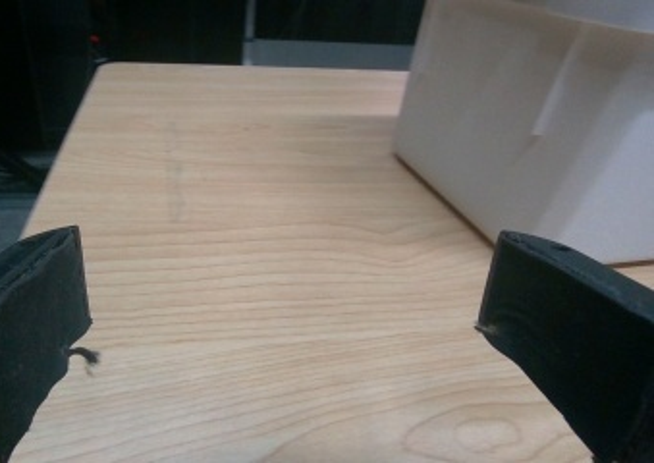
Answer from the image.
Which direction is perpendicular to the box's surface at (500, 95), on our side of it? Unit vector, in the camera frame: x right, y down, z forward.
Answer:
(-0.93, 0.11, -0.36)
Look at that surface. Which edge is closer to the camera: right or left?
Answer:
Right
